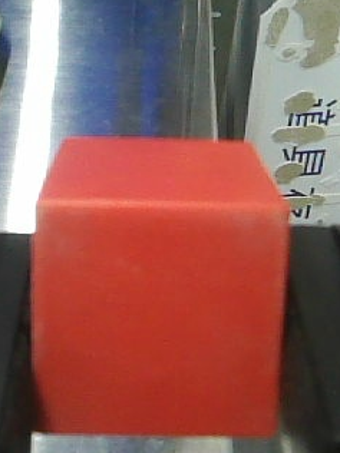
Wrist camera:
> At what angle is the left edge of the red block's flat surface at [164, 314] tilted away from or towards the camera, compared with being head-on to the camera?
6° towards
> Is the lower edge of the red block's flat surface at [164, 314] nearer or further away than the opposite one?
further away
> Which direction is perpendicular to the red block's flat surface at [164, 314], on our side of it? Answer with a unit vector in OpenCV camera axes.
[0.09, 0.41, -0.91]
